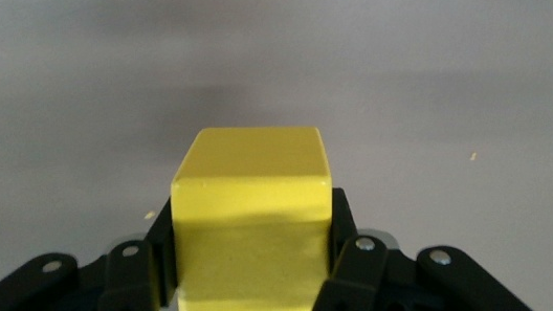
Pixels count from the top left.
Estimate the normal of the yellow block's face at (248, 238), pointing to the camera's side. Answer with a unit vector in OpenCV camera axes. [-0.01, 0.35, -0.93]
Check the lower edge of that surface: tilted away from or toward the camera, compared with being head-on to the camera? away
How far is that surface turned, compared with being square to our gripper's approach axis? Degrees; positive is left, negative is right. 0
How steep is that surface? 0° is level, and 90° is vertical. 5°
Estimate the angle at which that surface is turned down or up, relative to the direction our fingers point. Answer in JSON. {"direction": "down", "degrees": 1}
